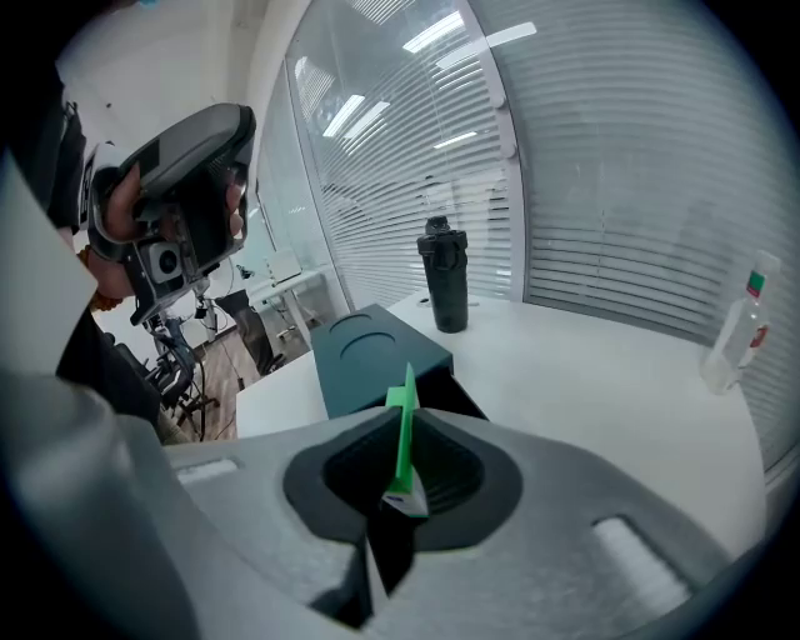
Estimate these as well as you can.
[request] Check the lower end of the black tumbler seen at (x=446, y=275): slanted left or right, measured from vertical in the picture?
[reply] right
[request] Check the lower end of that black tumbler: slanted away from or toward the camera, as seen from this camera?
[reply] away from the camera
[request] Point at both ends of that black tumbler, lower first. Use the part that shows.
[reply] (x=453, y=333) and (x=436, y=216)
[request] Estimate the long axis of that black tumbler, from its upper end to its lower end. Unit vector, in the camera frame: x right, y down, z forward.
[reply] [0.24, 0.83, 0.50]
